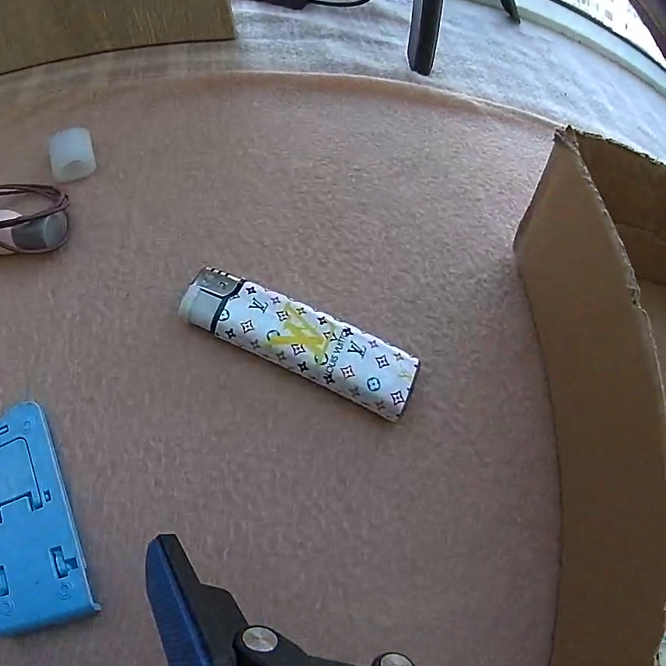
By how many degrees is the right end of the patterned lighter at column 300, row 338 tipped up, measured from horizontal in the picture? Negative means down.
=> -26
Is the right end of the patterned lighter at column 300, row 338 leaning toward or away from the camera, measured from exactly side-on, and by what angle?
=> toward by 9 deg
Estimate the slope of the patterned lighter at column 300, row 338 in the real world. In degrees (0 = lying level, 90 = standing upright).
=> 0 deg
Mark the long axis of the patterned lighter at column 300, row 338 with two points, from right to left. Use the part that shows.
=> column 410, row 397 and column 185, row 286
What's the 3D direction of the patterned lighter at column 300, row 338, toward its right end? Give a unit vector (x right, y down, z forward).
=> [0.91, 0.41, -0.10]
